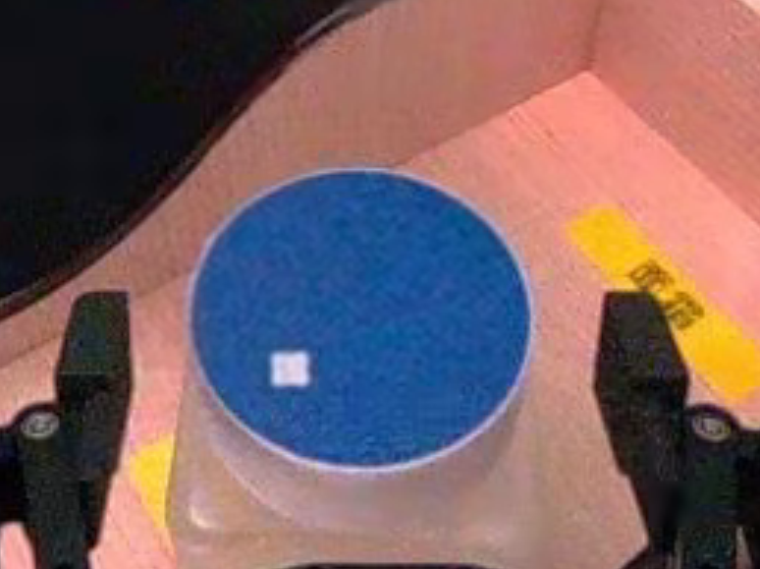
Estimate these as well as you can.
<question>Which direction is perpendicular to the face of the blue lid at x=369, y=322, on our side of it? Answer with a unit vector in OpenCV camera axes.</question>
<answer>x=-0.04, y=-0.51, z=-0.86</answer>
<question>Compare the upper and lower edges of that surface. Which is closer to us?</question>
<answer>The lower edge</answer>
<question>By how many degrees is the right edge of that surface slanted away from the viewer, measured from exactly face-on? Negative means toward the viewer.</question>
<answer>-3</answer>
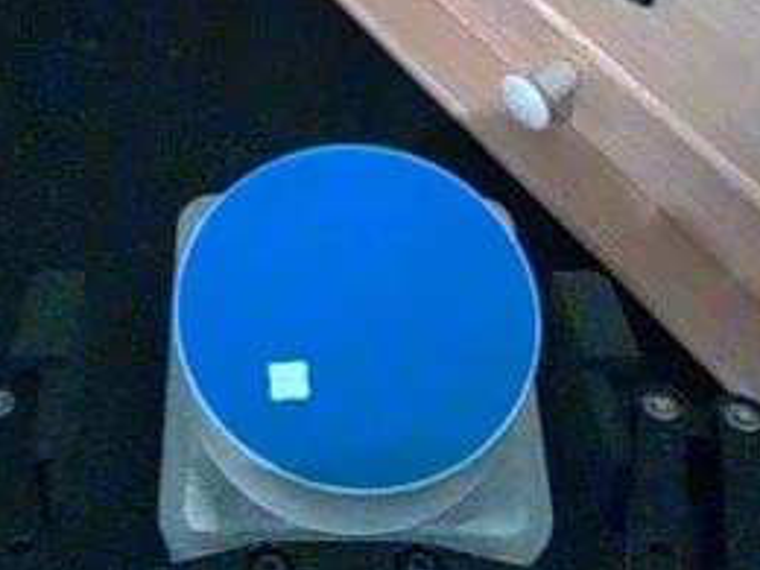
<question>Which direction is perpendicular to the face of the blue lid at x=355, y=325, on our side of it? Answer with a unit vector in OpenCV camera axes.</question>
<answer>x=0.05, y=-0.42, z=-0.91</answer>
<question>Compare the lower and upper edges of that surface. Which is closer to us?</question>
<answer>The lower edge</answer>
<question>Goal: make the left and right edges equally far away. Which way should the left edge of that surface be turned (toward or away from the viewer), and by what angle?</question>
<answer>Turn it away from the viewer by 2°</answer>
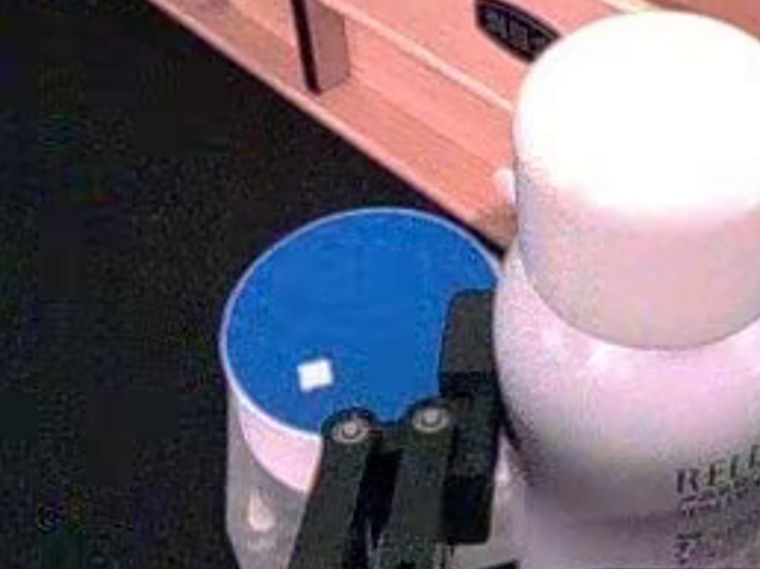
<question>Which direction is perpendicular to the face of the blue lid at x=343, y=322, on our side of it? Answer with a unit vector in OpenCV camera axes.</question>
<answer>x=-0.13, y=-0.65, z=-0.75</answer>
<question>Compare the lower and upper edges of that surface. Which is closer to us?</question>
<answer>The lower edge</answer>
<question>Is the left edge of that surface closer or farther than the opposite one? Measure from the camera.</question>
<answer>Farther</answer>
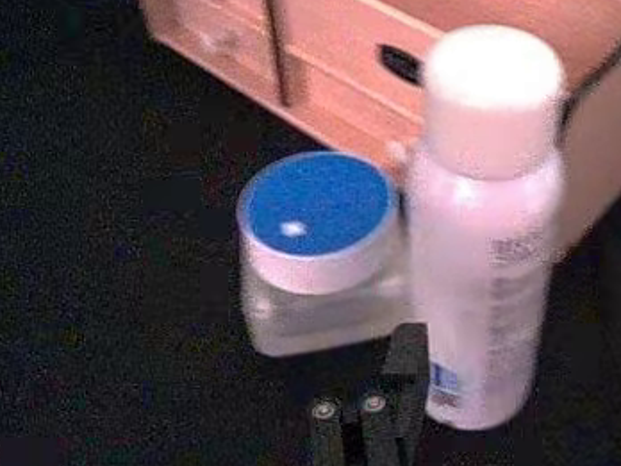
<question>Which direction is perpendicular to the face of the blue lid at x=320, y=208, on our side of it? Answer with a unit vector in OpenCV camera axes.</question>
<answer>x=-0.13, y=-0.68, z=-0.72</answer>
